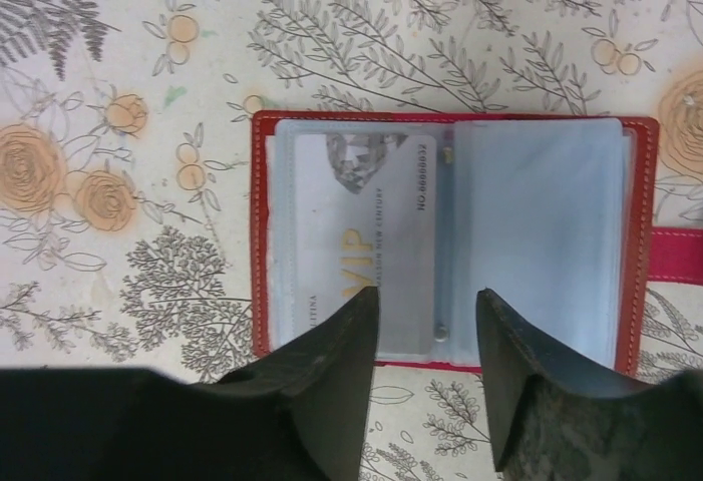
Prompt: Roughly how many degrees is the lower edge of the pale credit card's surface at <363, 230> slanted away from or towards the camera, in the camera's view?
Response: Away from the camera by 5 degrees

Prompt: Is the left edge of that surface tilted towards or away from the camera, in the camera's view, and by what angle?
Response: Away from the camera by 13 degrees

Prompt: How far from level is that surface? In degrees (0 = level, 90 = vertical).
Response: 1 degree

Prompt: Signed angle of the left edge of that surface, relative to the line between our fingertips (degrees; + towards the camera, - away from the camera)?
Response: -4

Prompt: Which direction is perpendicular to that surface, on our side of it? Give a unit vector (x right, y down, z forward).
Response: [-0.25, 0.11, -0.96]

